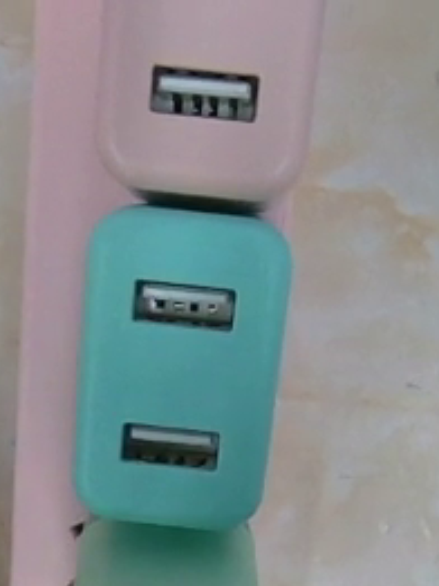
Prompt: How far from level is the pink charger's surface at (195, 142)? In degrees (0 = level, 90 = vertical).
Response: 1 degree

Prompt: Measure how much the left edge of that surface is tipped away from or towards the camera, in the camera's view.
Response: away by 3 degrees

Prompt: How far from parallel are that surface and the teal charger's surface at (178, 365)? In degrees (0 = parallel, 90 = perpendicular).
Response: 1 degree

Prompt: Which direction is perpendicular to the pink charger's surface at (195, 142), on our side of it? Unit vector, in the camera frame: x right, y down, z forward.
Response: (-0.02, 0.09, -1.00)

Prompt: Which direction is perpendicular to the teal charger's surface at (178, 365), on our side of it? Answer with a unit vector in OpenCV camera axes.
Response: (-0.02, 0.06, -1.00)

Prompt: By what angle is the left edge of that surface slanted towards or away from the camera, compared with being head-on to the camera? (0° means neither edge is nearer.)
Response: away by 4 degrees

